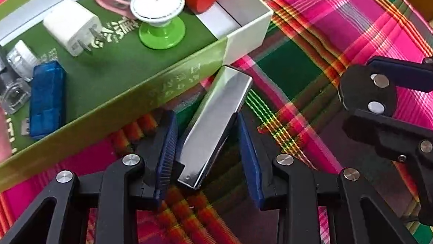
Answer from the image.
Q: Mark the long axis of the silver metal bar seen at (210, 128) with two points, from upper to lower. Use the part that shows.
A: (237, 69) and (181, 186)
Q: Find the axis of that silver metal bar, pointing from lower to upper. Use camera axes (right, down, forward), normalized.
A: [0.41, -0.88, 0.26]
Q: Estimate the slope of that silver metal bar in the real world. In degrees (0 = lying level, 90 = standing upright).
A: 2°
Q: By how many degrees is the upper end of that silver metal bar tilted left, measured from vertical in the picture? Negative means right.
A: -26
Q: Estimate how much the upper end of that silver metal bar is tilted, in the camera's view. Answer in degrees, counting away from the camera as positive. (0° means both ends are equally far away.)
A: 14
